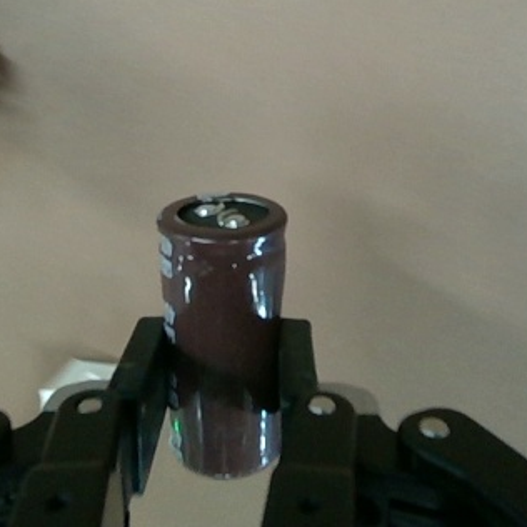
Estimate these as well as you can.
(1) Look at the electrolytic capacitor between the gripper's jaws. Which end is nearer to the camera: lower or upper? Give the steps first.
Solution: Ends: upper <216, 194>; lower <229, 477>
Axis, lower to upper (right, down, forward): [-0.03, -0.92, -0.38]
Result: upper
